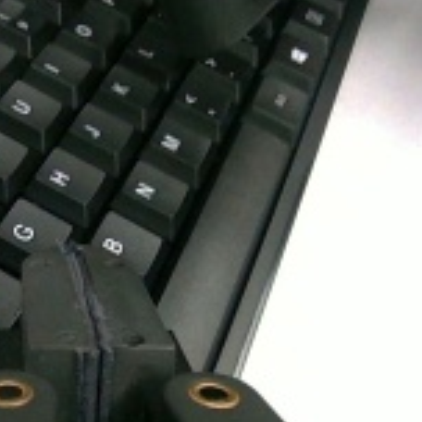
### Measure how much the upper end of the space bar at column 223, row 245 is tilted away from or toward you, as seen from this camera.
44 degrees away from me

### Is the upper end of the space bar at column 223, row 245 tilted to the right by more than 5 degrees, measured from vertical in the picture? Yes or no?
yes

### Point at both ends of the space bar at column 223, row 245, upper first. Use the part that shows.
column 271, row 123 and column 176, row 361

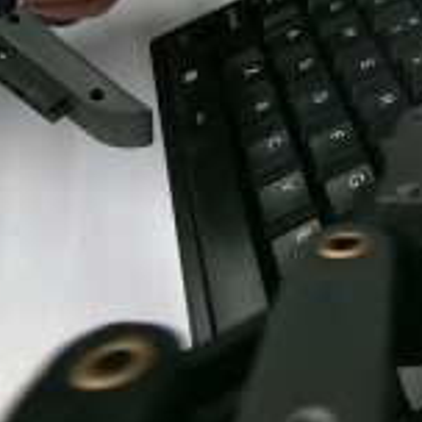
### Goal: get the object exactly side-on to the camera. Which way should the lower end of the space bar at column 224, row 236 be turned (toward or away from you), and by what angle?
turn it 37 degrees away from me

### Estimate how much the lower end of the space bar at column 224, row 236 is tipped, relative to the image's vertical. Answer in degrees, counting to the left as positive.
-12

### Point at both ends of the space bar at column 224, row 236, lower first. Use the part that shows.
column 242, row 324 and column 206, row 151

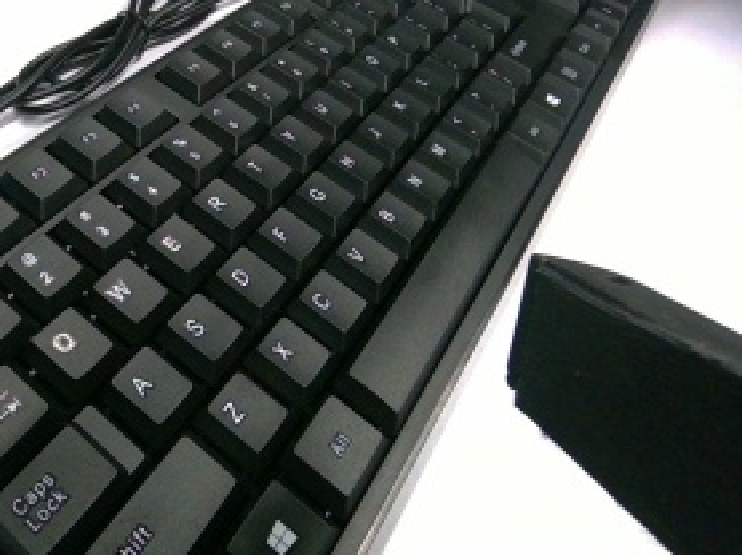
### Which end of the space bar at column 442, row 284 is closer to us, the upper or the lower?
the lower end

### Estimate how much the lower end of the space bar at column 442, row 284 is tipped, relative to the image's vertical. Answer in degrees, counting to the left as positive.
32

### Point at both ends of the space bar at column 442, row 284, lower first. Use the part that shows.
column 361, row 416 and column 529, row 142

